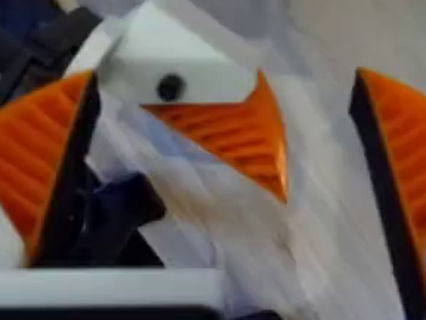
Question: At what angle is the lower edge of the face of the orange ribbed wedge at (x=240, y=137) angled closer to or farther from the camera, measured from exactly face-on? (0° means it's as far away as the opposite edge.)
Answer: farther by 27°

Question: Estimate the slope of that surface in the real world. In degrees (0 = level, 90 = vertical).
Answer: 8°

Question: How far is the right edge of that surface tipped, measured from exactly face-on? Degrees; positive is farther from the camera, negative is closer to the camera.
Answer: -7

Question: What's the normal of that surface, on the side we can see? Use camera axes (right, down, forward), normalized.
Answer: [-0.15, 0.49, -0.86]

